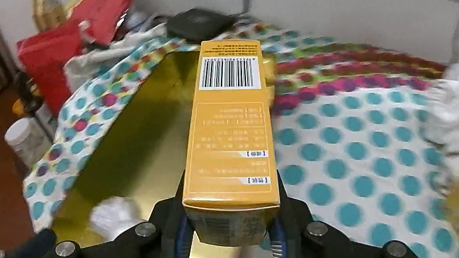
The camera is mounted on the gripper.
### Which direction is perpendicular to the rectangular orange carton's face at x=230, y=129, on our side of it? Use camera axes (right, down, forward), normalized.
x=0.01, y=-0.62, z=-0.79

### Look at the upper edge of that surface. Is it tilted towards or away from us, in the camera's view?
Away from us.

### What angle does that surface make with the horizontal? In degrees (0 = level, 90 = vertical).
10 deg.

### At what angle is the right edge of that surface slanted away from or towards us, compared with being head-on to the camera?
1 deg away from us.

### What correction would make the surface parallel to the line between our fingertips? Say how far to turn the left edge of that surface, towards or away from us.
Turn it 1 deg away from us.

